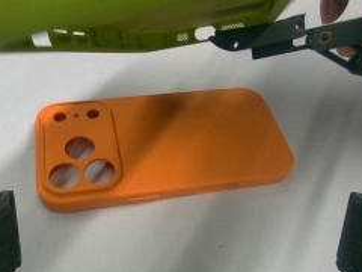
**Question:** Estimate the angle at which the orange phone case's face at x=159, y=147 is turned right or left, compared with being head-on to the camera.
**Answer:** 8° right

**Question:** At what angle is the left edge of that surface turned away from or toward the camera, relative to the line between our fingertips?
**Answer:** 5° toward

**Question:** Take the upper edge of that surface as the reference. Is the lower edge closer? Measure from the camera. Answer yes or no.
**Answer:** Yes

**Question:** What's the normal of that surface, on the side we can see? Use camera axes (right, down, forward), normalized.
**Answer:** [0.16, -0.64, -0.75]

